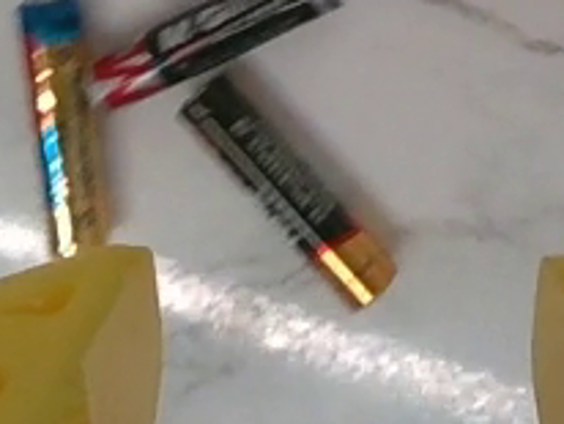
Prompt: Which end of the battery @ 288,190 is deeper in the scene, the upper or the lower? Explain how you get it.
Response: Ends: upper 200,91; lower 379,293
Axis, lower to upper (right, down, forward): [-0.67, -0.72, -0.18]
Result: lower

